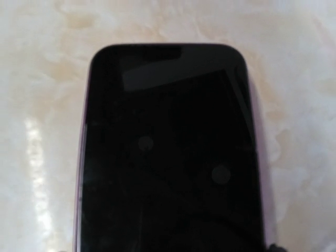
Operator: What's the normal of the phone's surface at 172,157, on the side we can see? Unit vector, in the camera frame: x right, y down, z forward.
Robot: [0.03, -0.31, -0.95]
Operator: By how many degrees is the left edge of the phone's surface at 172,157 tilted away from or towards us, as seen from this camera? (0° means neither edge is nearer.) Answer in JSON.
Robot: {"direction": "towards", "degrees": 3}
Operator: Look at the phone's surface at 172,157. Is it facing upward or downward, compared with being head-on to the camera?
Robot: up
